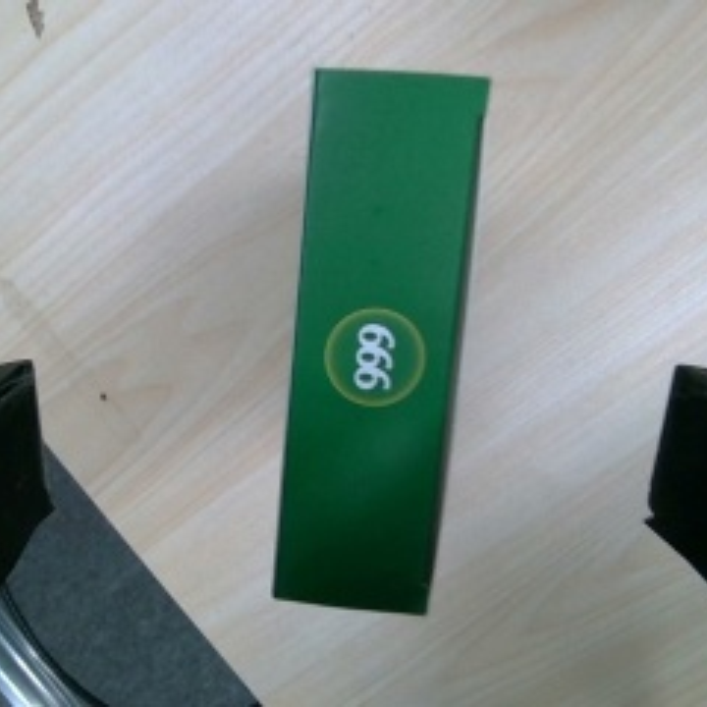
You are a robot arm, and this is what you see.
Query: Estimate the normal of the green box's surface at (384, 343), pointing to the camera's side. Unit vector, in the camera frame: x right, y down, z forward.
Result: [-0.02, 0.16, -0.99]
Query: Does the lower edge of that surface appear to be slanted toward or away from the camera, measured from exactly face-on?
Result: Away.
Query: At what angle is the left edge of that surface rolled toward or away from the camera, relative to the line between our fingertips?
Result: 7 degrees away.
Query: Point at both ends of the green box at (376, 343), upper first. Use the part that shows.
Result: (405, 73) and (347, 607)
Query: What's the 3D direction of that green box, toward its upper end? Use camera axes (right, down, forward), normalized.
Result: [0.10, -0.98, -0.16]
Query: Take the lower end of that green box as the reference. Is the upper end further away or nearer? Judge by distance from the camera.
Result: Nearer.
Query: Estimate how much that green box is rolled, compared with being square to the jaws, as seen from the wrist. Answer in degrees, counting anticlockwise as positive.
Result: -5
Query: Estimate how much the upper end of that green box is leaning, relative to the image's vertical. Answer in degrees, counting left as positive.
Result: -6
